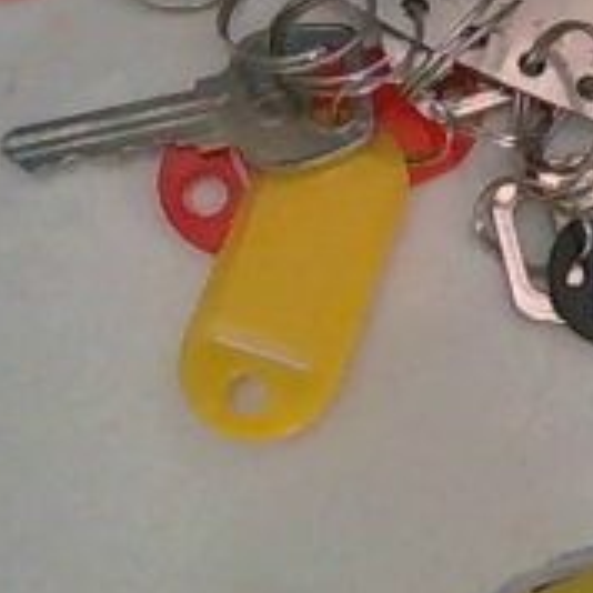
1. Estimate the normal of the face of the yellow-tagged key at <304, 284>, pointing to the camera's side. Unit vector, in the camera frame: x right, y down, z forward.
x=-0.01, y=-0.06, z=-1.00
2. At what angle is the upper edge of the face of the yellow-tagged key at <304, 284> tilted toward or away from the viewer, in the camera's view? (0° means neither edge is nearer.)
4 degrees away from the viewer
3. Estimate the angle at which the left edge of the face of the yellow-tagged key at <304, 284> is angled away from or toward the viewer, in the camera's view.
0 degrees
